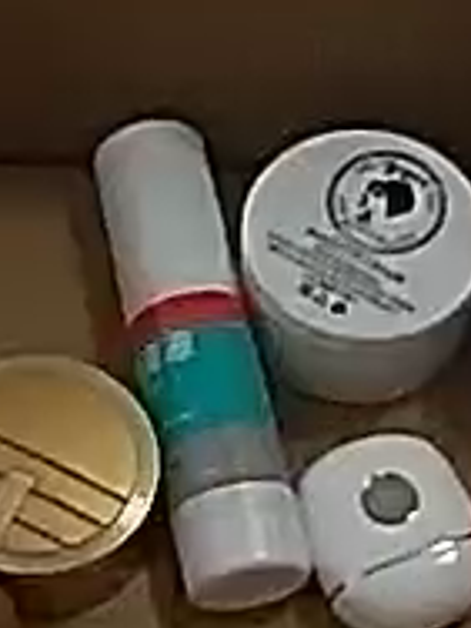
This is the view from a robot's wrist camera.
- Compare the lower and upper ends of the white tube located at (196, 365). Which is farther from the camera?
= upper
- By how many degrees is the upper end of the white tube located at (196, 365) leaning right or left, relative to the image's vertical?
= left by 13 degrees
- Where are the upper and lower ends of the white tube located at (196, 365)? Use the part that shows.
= (141, 118) and (253, 611)
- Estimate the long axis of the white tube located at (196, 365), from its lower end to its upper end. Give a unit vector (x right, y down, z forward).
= (-0.21, -0.87, 0.44)
